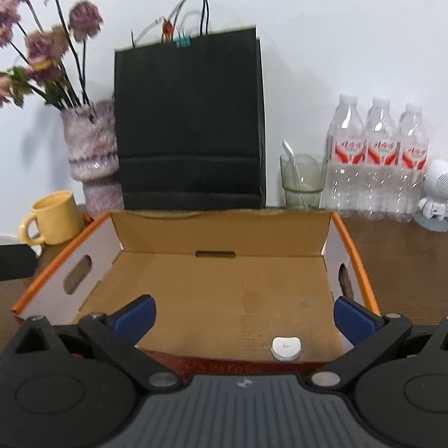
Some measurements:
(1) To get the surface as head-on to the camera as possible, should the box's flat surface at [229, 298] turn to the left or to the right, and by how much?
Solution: turn it to the right by 5 degrees
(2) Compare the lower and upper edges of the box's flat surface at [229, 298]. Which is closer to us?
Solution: the lower edge
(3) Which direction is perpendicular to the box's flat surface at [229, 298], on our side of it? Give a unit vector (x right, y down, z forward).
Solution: x=-0.07, y=-0.88, z=-0.48
